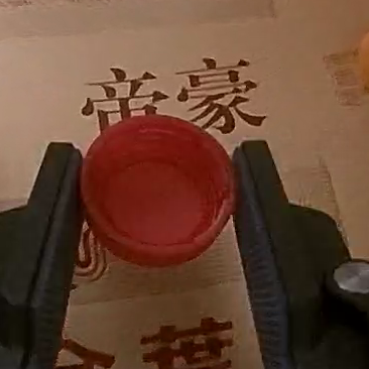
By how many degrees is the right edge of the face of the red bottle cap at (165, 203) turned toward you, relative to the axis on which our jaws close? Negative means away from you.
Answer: -3
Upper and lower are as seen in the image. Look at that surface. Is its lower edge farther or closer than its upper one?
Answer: Closer
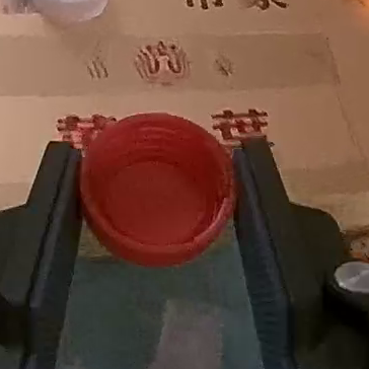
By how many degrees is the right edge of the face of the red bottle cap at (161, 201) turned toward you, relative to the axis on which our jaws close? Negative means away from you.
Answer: 2
